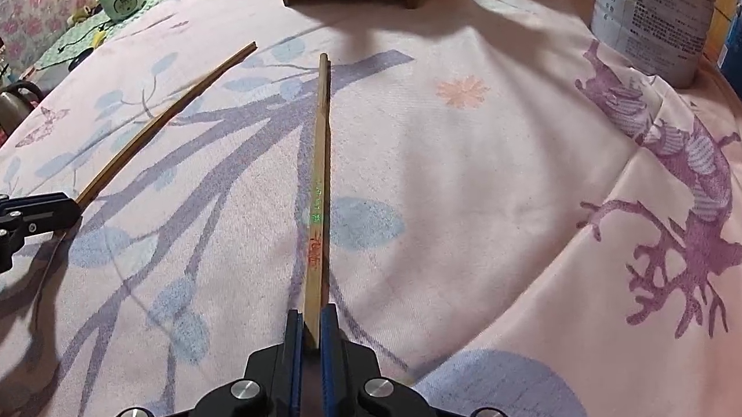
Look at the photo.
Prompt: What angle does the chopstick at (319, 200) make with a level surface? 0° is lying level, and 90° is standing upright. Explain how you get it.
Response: Ends: lower (312, 348); upper (325, 53)
Axis, upper to lower (right, down, forward): (0.05, 0.78, -0.62)
Up: (-0.06, -0.61, -0.79)
Result: 1 deg

